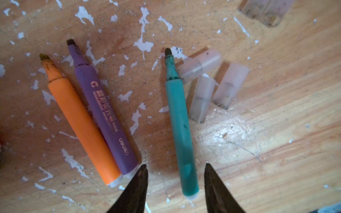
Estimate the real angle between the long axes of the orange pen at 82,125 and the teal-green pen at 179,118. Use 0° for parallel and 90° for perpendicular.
21 degrees

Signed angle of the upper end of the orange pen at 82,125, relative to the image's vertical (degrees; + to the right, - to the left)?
-30

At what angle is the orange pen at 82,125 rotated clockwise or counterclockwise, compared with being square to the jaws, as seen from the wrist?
33 degrees CCW

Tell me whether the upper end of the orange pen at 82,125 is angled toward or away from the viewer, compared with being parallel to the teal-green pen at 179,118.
away

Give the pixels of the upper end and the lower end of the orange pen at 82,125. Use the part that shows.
41,53 and 117,184

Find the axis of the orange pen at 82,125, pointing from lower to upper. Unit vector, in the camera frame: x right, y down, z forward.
[-0.51, -0.86, -0.04]

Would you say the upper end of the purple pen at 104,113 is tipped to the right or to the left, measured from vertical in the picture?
left

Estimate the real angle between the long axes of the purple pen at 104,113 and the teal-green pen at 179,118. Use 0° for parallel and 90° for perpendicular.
15 degrees

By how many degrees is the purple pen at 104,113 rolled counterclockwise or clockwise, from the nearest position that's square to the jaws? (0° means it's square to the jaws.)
27 degrees CCW

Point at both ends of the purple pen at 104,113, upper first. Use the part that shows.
69,39 and 133,175

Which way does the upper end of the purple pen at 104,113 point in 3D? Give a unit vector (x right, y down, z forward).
[-0.43, -0.90, -0.07]

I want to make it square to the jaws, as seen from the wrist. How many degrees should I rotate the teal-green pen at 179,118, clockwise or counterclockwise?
turn it 11 degrees CW

